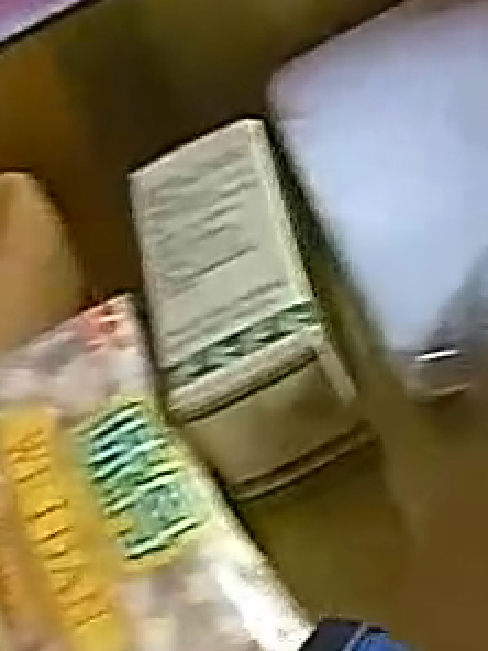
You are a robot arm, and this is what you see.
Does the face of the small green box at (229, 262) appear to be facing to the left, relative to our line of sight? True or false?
True
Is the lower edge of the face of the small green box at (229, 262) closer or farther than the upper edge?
Closer
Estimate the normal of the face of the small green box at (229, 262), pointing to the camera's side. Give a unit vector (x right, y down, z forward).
x=-0.40, y=-0.63, z=-0.66
